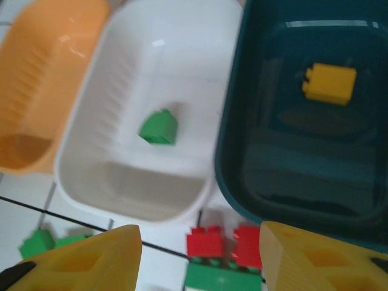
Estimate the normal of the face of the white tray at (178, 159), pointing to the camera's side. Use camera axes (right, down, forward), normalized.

(-0.26, -0.30, -0.92)

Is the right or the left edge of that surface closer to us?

the right edge

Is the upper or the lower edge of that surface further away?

the upper edge

